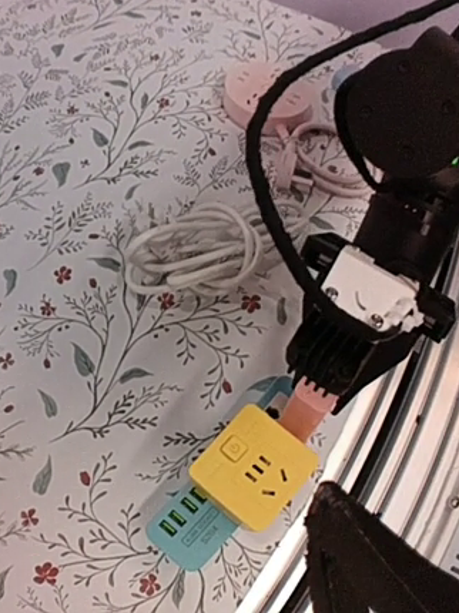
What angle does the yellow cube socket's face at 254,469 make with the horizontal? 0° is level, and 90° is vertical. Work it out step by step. Normal (right, down, forward): (0.06, -0.42, -0.91)
Up: (0.12, -0.42, -0.90)
Result: 3 degrees
